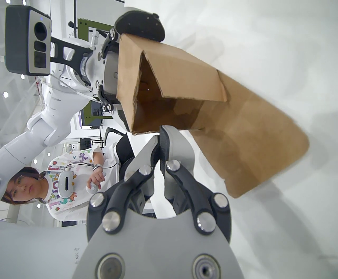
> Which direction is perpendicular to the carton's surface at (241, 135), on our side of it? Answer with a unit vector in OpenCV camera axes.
(-0.83, 0.10, -0.55)
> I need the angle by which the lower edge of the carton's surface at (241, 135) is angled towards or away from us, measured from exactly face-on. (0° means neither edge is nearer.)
5 deg away
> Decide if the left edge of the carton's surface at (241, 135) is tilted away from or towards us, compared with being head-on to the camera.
Away
